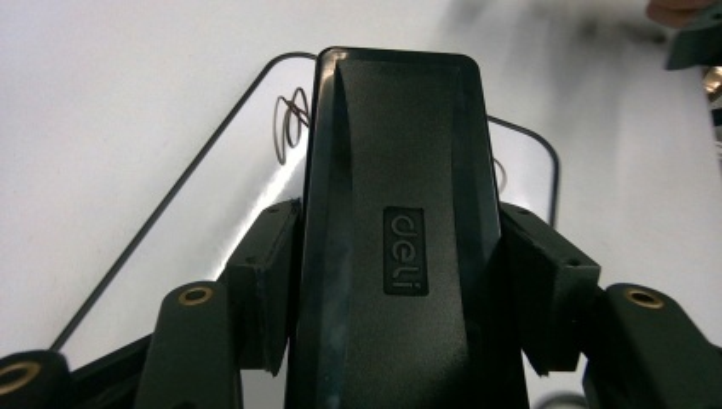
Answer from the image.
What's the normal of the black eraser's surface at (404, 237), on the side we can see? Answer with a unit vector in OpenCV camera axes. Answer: [0.07, -0.39, -0.92]
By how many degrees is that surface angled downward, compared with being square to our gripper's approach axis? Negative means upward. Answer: -41
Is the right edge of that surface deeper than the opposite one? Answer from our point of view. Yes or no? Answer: Yes
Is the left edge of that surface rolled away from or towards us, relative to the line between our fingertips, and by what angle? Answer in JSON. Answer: {"direction": "towards", "degrees": 4}
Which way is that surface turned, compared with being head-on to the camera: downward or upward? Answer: Up
